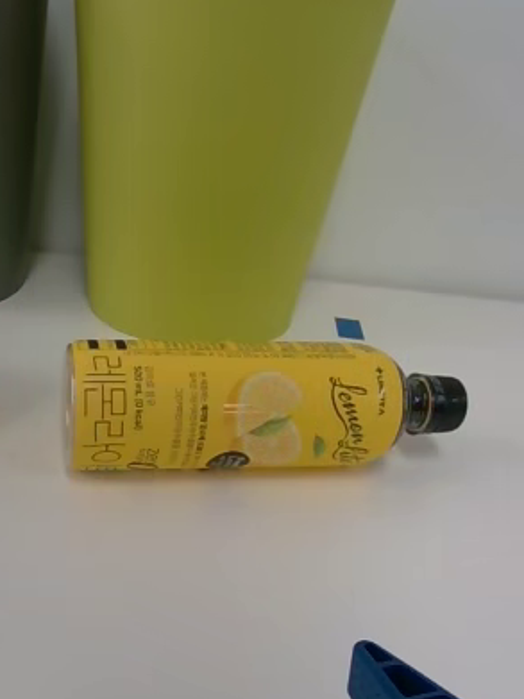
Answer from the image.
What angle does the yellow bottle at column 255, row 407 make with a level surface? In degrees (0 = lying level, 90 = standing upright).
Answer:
0 degrees
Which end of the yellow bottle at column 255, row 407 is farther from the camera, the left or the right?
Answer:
The right end
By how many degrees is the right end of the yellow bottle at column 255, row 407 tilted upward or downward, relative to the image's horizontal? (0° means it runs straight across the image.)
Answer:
0 degrees
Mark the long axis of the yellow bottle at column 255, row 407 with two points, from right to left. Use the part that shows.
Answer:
column 466, row 405 and column 66, row 408
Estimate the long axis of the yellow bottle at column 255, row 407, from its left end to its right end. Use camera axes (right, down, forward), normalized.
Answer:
x=0.94, y=0.02, z=0.35
